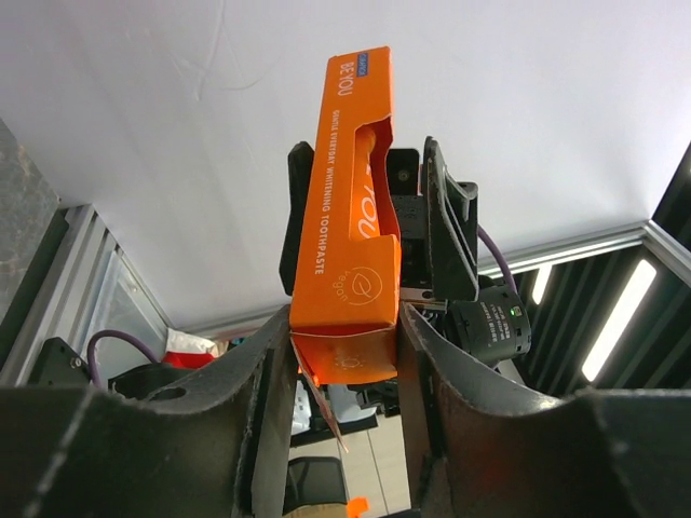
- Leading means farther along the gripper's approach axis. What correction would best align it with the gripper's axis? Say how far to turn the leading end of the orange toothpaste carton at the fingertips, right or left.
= turn it 2° left
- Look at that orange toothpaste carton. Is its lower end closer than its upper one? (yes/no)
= yes
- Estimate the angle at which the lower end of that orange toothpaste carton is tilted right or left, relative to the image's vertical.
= 3° left
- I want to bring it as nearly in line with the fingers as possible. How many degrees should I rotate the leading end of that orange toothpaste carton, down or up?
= turn it 3° down
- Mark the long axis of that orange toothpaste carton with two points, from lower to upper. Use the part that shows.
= (339, 383) and (358, 46)
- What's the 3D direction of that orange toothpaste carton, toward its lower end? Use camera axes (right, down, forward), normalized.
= x=-0.05, y=0.80, z=-0.60
